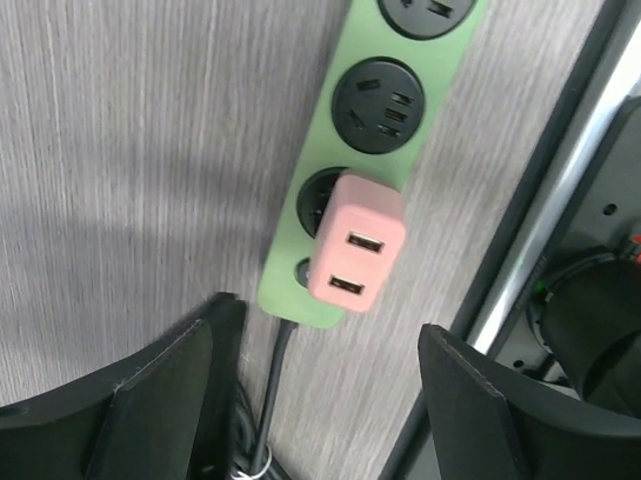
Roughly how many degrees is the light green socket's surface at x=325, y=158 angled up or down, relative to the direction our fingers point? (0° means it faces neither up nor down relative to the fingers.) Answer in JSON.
{"direction": "up", "degrees": 19}
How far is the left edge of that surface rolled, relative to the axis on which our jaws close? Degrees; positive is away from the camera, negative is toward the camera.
3
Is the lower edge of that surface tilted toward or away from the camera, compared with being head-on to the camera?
Away.
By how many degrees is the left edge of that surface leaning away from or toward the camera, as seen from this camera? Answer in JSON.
{"direction": "away", "degrees": 3}
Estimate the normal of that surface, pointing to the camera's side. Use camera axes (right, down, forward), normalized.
x=-0.06, y=0.43, z=-0.90
